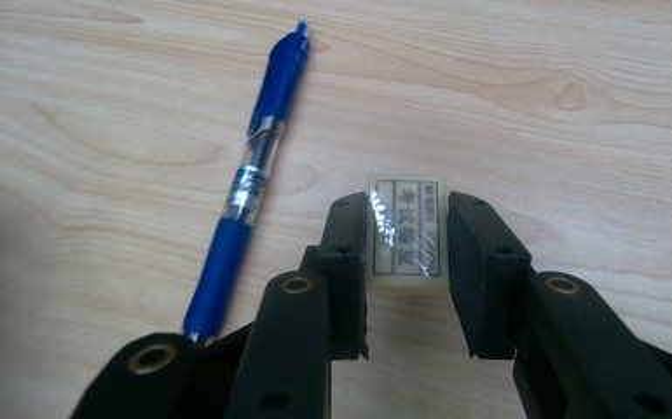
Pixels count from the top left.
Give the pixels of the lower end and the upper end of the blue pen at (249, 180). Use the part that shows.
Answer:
(199, 343) and (299, 21)
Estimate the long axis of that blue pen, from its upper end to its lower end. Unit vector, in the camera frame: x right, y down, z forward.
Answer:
[-0.20, 0.92, -0.34]
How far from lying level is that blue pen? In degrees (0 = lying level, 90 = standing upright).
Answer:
0 deg.
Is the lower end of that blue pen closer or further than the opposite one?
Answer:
Closer.
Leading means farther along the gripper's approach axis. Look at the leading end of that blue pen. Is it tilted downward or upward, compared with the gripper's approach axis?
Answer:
Up.
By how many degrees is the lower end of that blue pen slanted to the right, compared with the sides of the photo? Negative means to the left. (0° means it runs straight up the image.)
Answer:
-17
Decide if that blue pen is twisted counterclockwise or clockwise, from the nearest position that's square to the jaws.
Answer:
CW.
